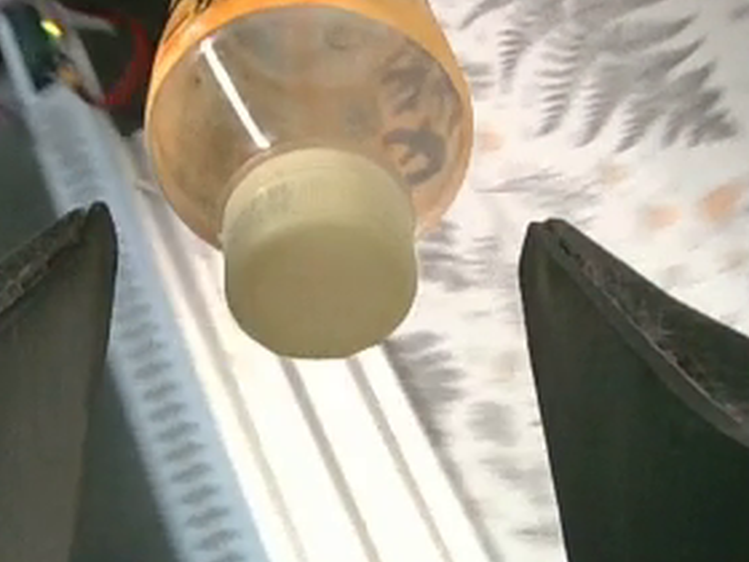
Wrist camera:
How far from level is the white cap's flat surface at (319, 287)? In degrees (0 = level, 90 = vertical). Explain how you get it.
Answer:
Normal (right, down, forward): (0.06, 0.52, -0.85)
Up: (-0.29, -0.20, -0.94)
Result: 47 deg
